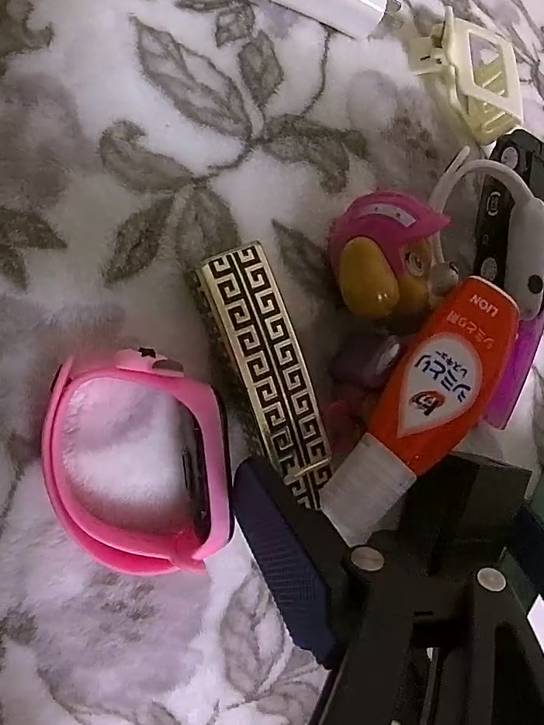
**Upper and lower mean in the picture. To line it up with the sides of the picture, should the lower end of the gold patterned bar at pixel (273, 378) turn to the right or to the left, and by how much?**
turn it left by 21 degrees

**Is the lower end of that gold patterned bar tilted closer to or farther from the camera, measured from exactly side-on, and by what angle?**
farther by 11 degrees

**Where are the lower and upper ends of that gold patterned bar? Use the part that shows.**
(318, 507) and (220, 252)

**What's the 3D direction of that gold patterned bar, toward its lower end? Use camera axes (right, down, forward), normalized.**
x=0.37, y=0.92, z=0.14

